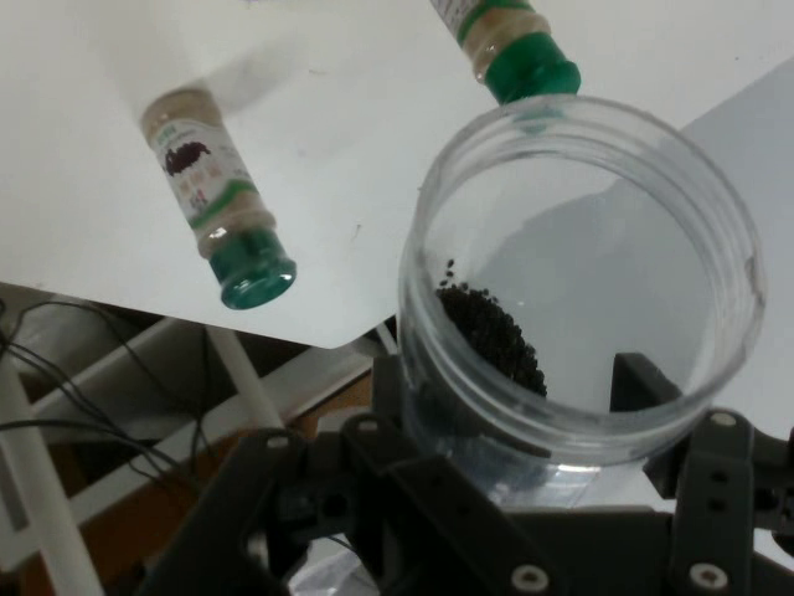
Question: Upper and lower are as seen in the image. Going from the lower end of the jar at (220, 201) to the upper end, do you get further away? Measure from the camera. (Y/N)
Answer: Y

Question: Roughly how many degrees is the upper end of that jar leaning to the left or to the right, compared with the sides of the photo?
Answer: Left by 25°

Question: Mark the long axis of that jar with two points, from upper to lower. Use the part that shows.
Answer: (170, 93) and (267, 301)

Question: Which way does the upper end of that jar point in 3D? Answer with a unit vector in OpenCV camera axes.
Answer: (-0.44, -0.85, 0.28)

